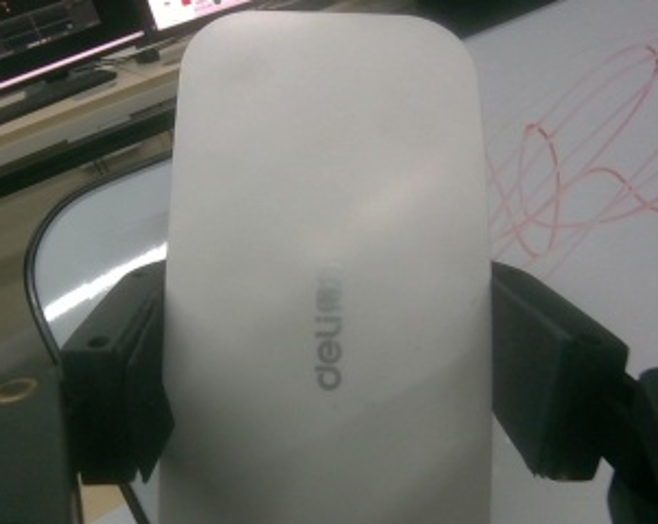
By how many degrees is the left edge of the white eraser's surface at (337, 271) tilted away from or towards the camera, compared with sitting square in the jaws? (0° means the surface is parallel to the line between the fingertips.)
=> 0°
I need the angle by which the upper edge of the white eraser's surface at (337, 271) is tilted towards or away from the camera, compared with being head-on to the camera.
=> away by 6°
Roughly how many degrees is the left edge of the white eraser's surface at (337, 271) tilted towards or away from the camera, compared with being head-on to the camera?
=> towards by 8°
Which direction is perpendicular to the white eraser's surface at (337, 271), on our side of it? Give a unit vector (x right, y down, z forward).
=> [0.12, -0.12, -0.99]
